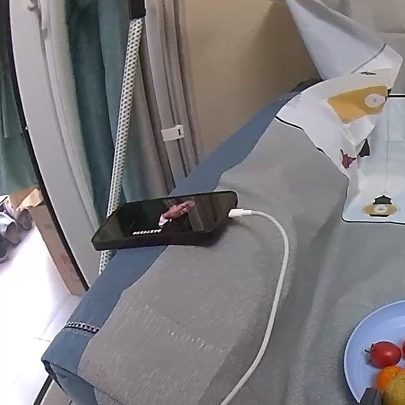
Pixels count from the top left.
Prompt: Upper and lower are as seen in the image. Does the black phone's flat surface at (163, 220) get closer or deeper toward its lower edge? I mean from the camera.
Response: Closer

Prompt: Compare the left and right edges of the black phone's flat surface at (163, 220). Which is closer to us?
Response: Right

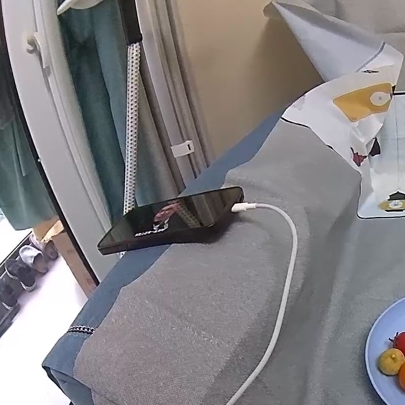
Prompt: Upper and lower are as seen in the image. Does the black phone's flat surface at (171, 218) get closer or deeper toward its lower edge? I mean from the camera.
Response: Closer

